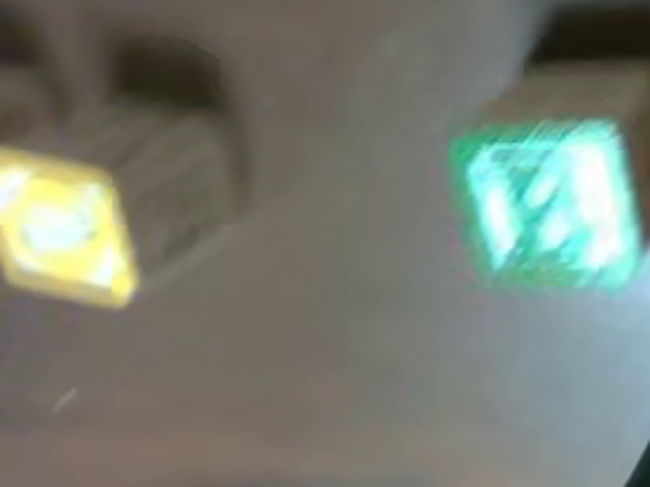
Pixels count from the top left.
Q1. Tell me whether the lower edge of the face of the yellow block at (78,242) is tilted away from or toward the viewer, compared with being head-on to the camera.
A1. Away

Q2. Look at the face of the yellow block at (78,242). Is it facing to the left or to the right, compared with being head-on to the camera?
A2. Left

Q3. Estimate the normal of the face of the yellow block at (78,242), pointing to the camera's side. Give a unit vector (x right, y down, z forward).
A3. (-0.57, 0.49, -0.66)

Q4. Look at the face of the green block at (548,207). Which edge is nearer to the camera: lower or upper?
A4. Upper

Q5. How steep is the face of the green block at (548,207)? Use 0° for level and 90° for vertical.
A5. 3 degrees

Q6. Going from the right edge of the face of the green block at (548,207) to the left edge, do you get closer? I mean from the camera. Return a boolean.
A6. False

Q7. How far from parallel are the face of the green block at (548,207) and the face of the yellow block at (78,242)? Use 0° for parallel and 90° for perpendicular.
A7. 2 degrees

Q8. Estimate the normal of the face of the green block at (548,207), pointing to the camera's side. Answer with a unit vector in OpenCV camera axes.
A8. (-0.57, 0.46, -0.68)

